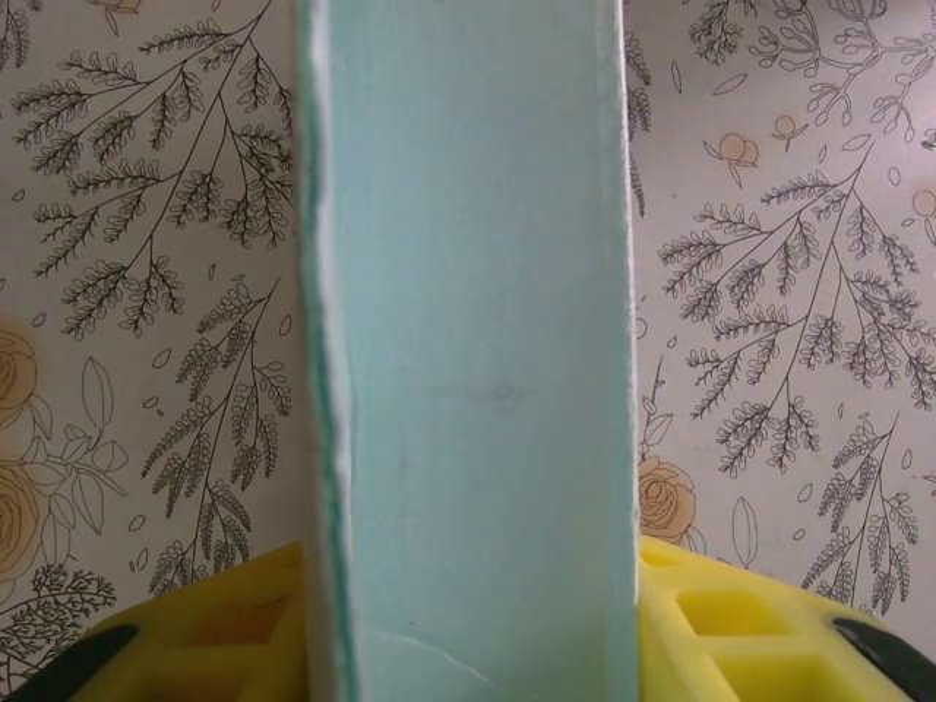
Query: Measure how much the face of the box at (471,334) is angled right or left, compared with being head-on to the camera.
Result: Right by 6 deg.
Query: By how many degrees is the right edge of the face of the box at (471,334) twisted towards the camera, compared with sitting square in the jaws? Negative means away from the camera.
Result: -7
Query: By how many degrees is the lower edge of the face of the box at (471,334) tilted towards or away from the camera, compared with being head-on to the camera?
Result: Towards the camera by 5 deg.
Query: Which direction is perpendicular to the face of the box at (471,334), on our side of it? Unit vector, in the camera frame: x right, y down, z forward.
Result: (0.10, -0.06, -0.99)
